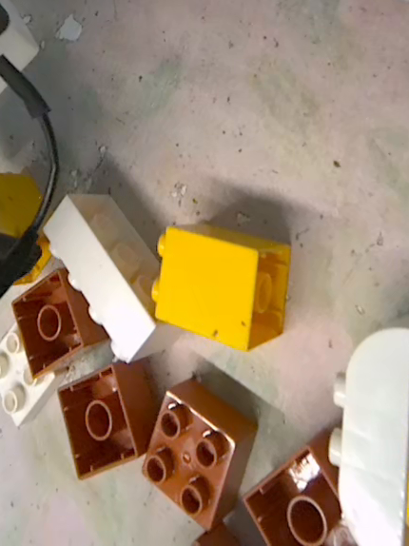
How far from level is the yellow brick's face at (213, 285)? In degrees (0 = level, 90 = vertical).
2°
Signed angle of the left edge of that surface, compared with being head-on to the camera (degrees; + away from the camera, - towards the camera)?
27
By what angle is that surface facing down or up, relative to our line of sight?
9° down
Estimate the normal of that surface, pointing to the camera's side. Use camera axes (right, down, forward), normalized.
[-0.47, 0.12, -0.87]
